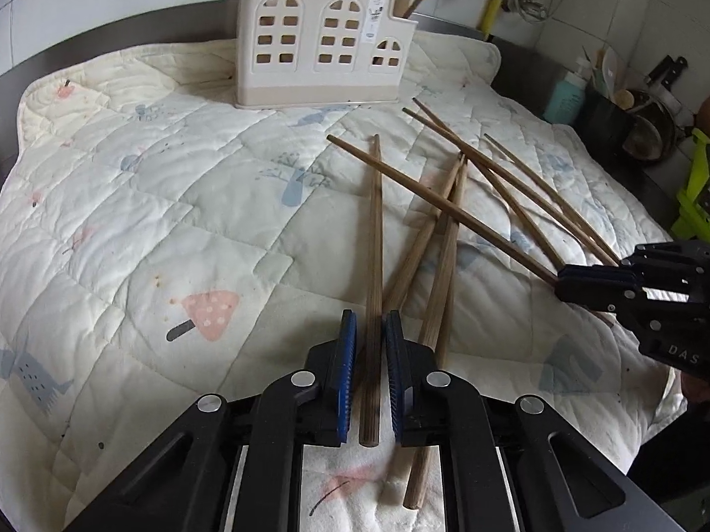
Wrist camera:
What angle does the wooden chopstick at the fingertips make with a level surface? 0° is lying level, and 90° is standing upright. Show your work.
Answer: Ends: upper [377, 169]; lower [369, 447]
Axis, lower to upper (right, down, forward): x=0.06, y=-0.76, z=0.65
Up: x=0.15, y=-0.62, z=-0.77
Result: 1 degree
